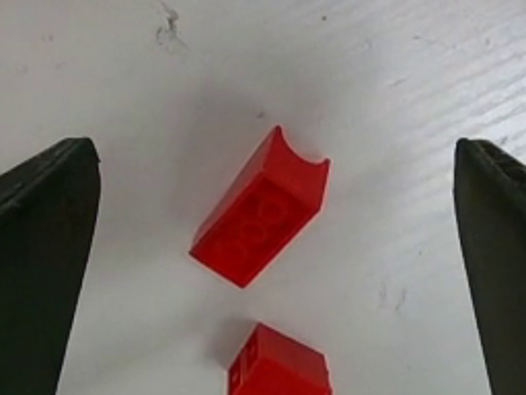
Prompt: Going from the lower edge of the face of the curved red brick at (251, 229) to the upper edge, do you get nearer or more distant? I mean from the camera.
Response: nearer

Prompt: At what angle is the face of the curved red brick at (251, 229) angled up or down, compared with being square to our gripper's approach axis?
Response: 25 degrees up

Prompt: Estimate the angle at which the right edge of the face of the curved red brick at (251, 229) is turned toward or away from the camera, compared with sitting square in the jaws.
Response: 6 degrees toward

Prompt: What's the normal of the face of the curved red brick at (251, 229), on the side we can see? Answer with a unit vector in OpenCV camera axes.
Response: [-0.15, 0.56, -0.81]

